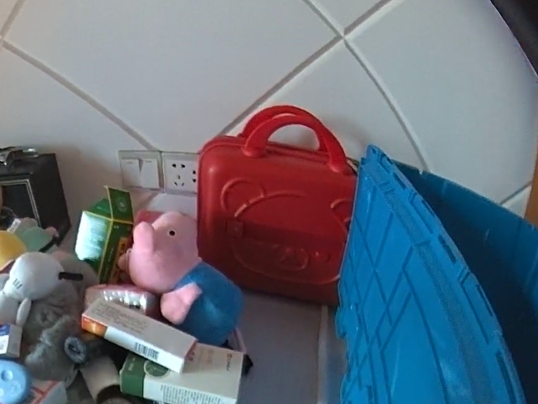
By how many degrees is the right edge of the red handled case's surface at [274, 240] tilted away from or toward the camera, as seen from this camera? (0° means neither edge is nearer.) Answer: toward the camera by 3 degrees
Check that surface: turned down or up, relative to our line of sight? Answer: down
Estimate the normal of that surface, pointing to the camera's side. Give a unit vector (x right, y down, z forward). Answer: x=-0.04, y=0.35, z=-0.94
